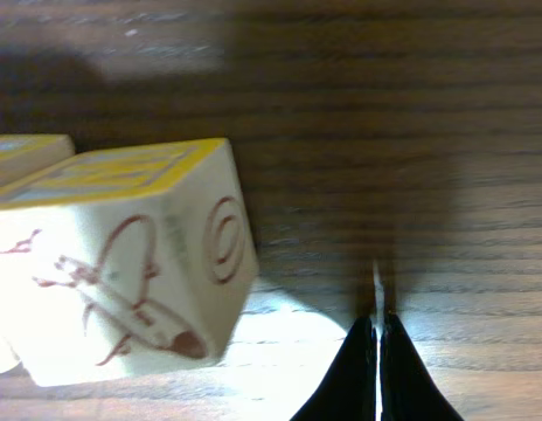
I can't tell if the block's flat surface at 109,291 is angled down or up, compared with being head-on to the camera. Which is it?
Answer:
down
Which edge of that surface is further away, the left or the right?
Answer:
left
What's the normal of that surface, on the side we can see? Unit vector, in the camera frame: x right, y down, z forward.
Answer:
x=-0.16, y=0.37, z=-0.91
